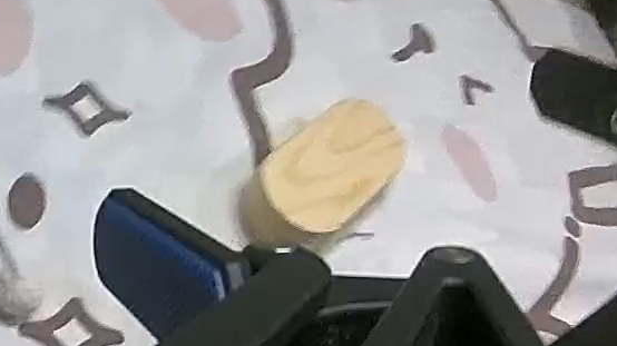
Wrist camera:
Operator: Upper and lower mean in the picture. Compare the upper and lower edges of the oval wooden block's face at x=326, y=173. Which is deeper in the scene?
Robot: upper
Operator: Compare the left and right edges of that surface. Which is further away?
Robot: right
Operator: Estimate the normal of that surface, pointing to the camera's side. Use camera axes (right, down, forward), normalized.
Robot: x=0.49, y=-0.53, z=-0.70
